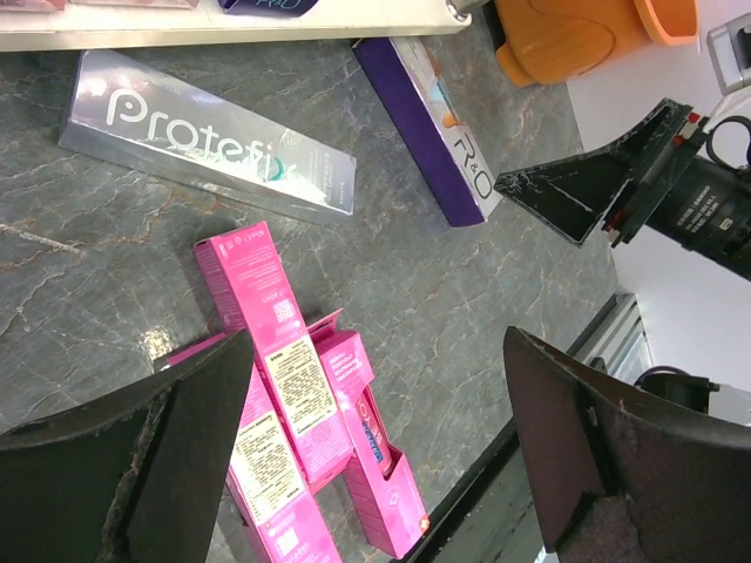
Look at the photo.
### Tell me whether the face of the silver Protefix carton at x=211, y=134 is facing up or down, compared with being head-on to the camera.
up

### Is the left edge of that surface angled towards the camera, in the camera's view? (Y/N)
Y

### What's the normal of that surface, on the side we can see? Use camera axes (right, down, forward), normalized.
x=0.67, y=-0.11, z=-0.73

